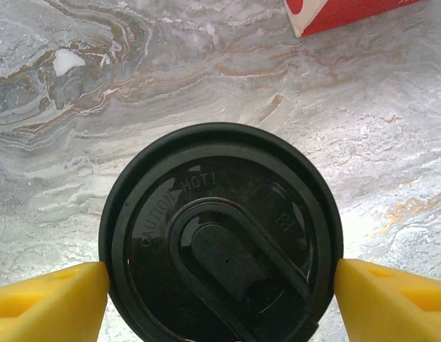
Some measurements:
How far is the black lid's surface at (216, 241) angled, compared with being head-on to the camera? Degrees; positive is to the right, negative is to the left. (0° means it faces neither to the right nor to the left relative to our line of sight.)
-2
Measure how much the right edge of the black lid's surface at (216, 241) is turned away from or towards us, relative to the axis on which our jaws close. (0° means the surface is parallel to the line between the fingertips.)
towards us by 1°
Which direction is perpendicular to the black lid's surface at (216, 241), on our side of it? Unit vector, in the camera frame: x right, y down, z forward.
[-0.01, -0.04, -1.00]
